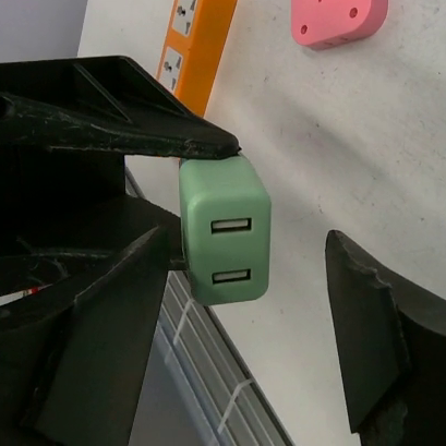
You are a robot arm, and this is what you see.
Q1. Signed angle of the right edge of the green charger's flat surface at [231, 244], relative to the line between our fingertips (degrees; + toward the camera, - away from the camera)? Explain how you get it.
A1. Normal (right, down, forward): [0.05, 0.44, -0.90]
Line between the fingertips: [1.00, 0.01, -0.10]
Result: -8

